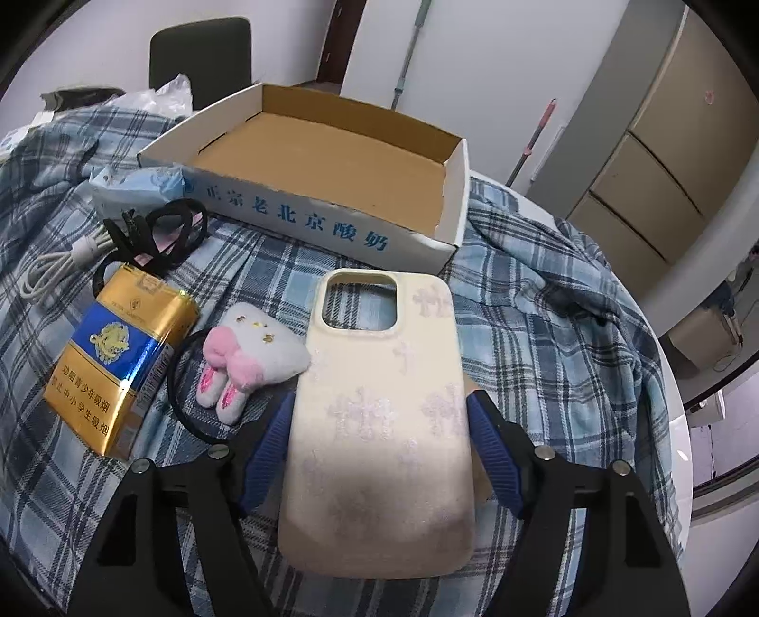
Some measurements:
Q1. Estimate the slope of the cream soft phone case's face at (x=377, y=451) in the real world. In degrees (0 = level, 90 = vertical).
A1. 14°

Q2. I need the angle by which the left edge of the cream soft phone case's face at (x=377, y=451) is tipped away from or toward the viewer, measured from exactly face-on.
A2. toward by 3°

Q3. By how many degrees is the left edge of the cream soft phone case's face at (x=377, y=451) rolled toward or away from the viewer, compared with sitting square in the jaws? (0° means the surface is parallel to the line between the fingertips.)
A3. toward by 3°

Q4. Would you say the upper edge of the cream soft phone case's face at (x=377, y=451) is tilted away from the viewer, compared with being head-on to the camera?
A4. yes

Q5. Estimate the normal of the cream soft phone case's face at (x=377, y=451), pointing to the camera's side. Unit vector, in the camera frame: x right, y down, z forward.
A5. x=0.06, y=-0.64, z=-0.76

